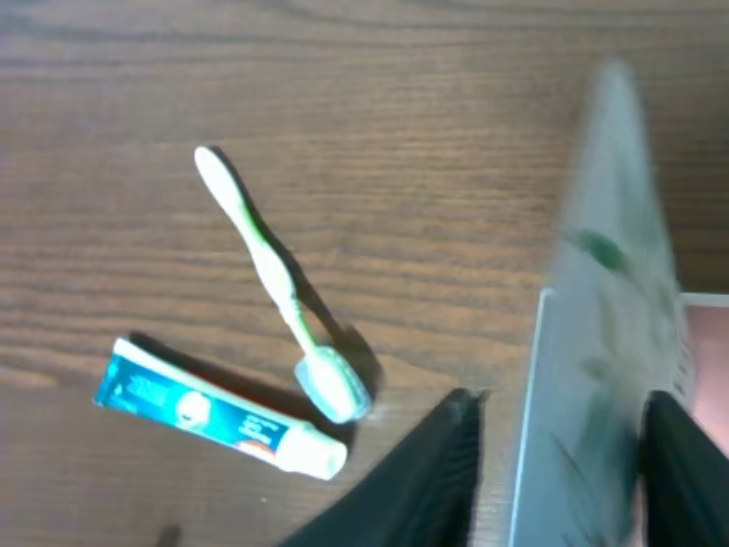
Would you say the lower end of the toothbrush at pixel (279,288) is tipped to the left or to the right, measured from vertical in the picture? Right.
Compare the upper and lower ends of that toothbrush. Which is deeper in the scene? Upper.
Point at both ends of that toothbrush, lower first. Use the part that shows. (351,422) and (204,146)
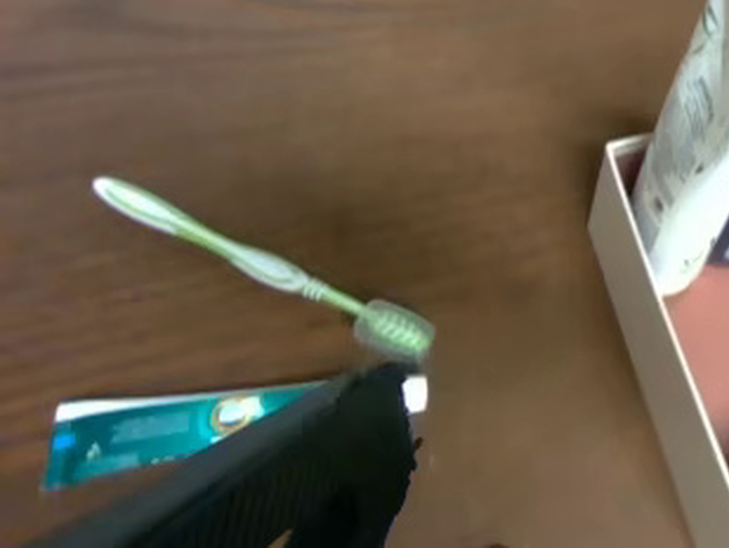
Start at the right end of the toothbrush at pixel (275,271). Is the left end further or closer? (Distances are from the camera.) Further.
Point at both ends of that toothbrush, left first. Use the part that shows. (92,184) and (430,345)
